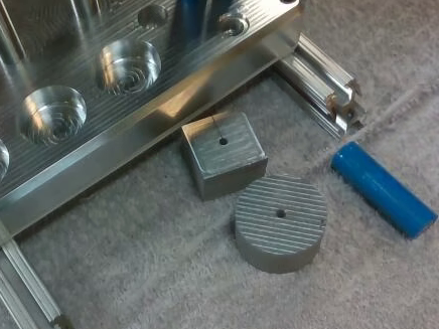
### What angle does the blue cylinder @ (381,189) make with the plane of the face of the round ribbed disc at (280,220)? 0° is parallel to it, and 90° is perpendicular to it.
1°.

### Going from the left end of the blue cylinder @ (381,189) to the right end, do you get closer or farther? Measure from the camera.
Closer.

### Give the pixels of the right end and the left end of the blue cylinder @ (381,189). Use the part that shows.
(424,229) and (339,150)

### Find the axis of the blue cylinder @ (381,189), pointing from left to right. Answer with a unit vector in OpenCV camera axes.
(0.61, 0.67, -0.42)

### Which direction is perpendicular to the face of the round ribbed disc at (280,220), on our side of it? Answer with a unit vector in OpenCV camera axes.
(-0.02, -0.50, -0.86)

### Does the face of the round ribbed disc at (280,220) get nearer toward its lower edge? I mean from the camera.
Yes.

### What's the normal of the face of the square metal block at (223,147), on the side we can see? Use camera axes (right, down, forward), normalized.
(-0.04, -0.48, -0.87)

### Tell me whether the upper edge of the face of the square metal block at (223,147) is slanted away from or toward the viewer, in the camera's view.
Away.

